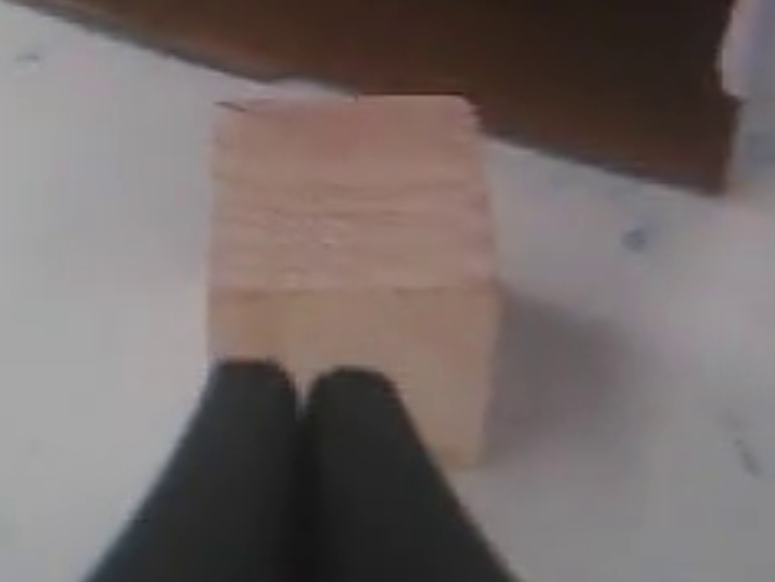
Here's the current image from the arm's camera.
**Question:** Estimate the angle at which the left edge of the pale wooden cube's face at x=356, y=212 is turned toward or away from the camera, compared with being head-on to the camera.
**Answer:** 0°

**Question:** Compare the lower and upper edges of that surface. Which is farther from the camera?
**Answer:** upper

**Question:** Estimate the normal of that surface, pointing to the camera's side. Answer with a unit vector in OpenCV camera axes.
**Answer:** [0.01, -0.68, -0.74]

